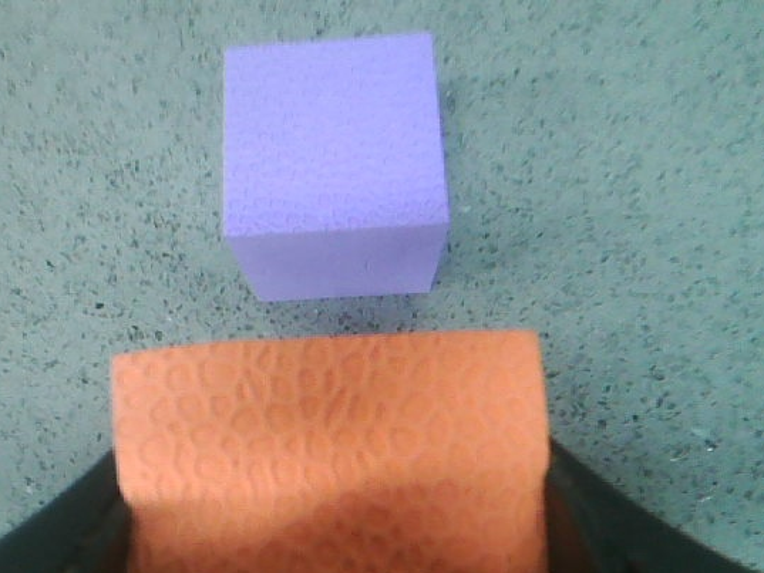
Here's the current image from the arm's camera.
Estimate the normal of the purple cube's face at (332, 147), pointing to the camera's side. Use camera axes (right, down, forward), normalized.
x=-0.01, y=-0.33, z=-0.94

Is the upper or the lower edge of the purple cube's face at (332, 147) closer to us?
The lower edge

